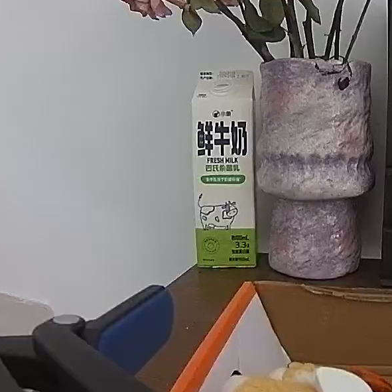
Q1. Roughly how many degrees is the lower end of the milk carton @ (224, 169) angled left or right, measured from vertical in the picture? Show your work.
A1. Ends: lower (227, 267); upper (224, 70)
Result: 1° right

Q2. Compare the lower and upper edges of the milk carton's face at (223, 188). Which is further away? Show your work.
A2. Normal (right, down, forward): [-0.19, 0.16, -0.97]
Result: lower

